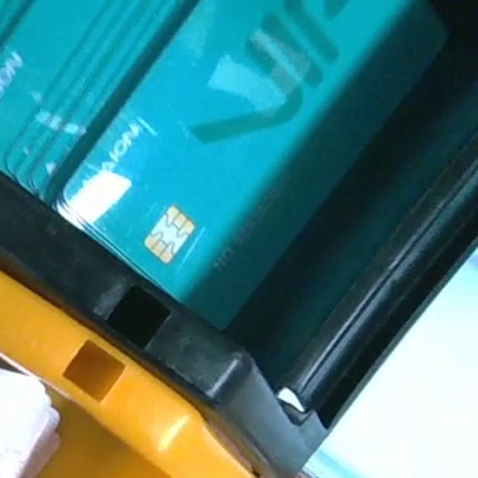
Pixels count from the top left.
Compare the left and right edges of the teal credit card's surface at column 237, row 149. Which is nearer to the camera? The left edge.
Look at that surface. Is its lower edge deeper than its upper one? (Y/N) N
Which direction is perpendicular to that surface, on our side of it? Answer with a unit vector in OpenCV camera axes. (0.50, -0.10, -0.86)
